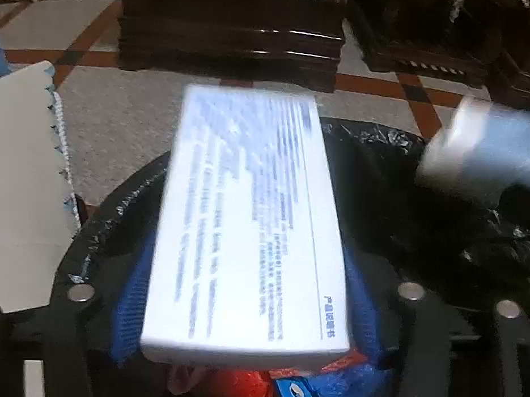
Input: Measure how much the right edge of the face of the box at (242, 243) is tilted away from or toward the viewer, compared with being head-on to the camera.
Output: 5° away
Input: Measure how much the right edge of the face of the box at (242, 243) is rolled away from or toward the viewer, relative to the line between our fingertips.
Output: 4° away
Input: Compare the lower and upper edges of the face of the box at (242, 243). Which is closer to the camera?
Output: lower
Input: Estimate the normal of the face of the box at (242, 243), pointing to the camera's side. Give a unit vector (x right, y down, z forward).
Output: (0.13, -0.54, -0.83)
